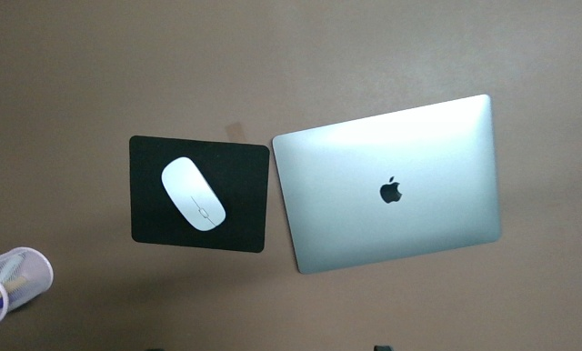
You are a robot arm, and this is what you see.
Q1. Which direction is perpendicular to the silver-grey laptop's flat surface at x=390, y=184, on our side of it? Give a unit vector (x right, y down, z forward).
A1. [-0.04, 0.10, -0.99]

